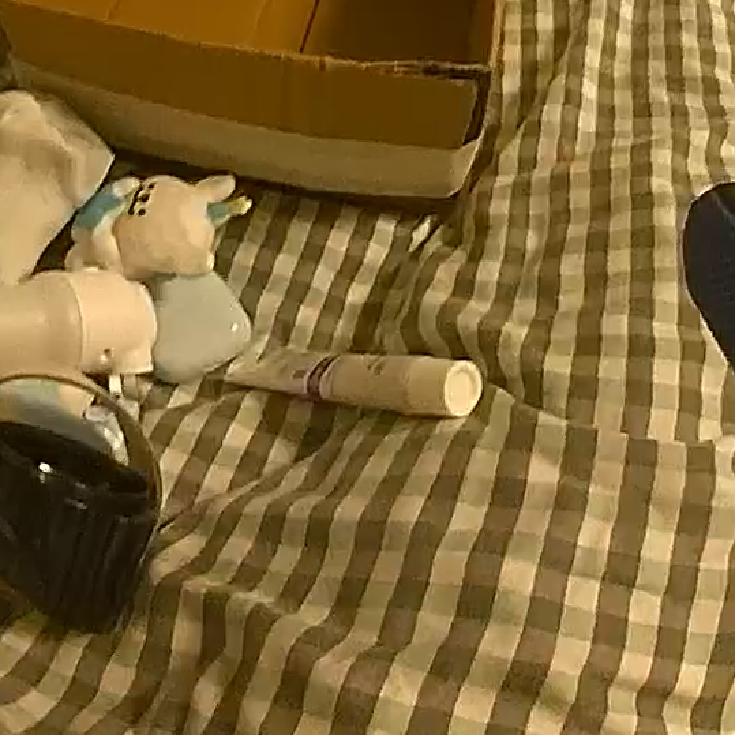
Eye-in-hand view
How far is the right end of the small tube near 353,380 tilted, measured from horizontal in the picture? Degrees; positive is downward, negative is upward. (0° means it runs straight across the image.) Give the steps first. Ends: right 483,390; left 225,362
Result: 6
